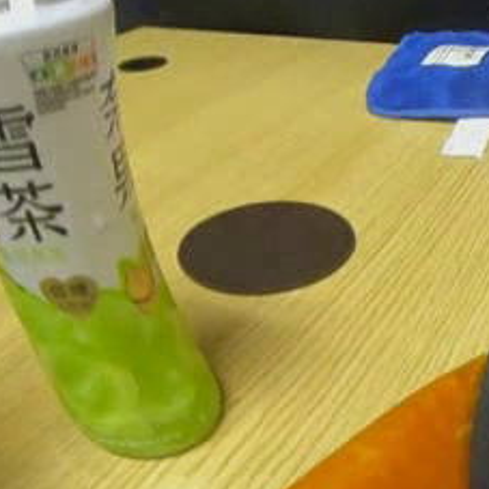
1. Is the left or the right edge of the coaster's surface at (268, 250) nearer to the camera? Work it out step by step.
Normal (right, down, forward): (-0.19, -0.83, -0.52)
Result: right
